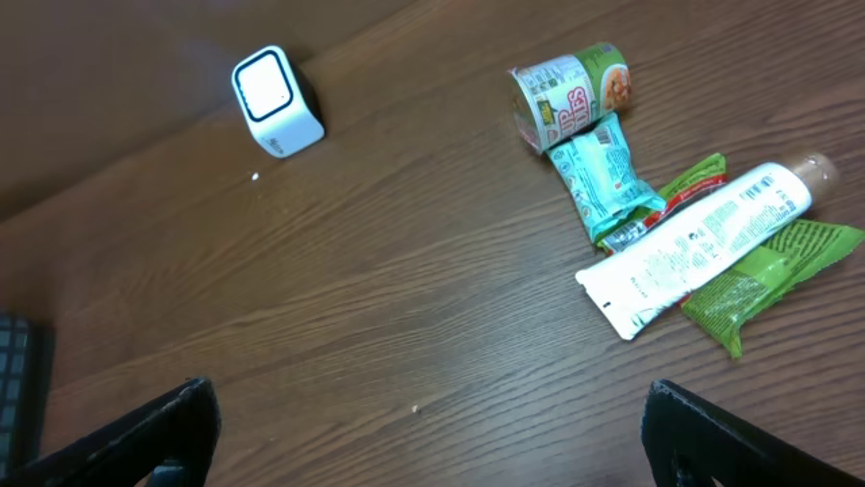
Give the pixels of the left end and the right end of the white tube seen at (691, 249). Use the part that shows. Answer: (600, 311) and (802, 173)
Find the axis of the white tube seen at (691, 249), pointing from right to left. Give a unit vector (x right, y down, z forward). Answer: (-0.74, 0.62, 0.28)
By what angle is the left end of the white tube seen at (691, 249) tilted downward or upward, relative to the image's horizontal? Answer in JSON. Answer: {"direction": "down", "degrees": 34}
